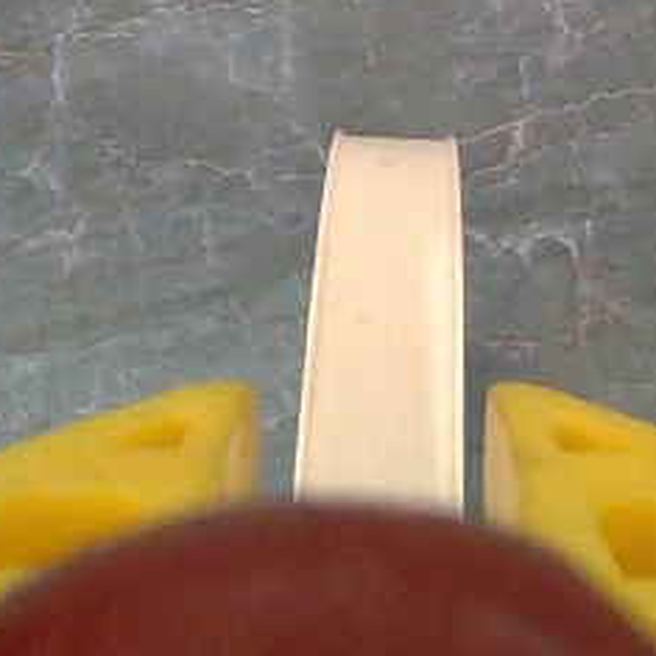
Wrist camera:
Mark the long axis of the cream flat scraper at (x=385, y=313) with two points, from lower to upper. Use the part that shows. (x=373, y=504) and (x=396, y=136)
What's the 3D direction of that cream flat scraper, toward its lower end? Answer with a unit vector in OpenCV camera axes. (-0.09, 0.94, -0.33)
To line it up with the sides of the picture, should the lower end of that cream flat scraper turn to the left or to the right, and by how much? turn it 4 degrees right
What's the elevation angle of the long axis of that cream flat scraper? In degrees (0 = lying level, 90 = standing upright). 7 degrees
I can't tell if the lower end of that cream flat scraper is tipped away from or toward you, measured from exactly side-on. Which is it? toward
